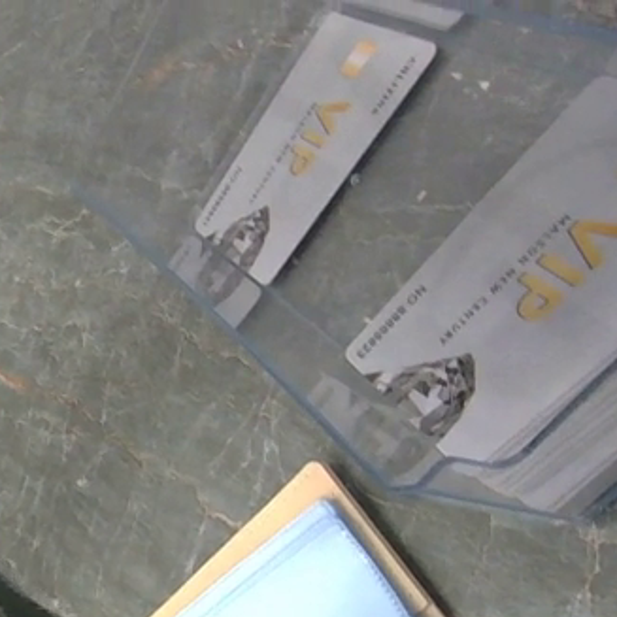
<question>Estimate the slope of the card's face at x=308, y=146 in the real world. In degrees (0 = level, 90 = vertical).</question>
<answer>0 degrees</answer>
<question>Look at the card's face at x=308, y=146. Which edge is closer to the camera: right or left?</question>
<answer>right</answer>
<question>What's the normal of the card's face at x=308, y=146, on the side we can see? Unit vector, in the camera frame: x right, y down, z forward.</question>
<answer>[-0.64, -0.27, -0.72]</answer>
